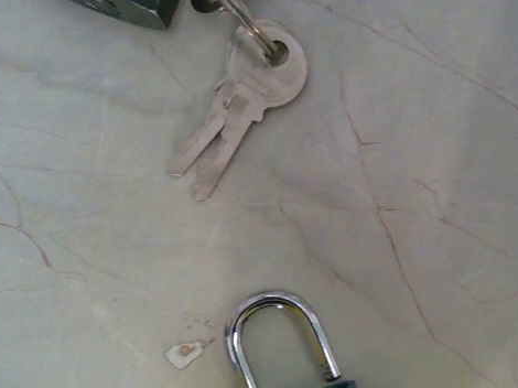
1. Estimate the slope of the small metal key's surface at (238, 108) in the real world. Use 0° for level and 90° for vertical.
3°.
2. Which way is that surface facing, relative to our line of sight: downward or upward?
Upward.
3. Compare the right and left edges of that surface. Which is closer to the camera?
The right edge.
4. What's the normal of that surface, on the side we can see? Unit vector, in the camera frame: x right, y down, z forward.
(-0.19, -0.11, -0.98)
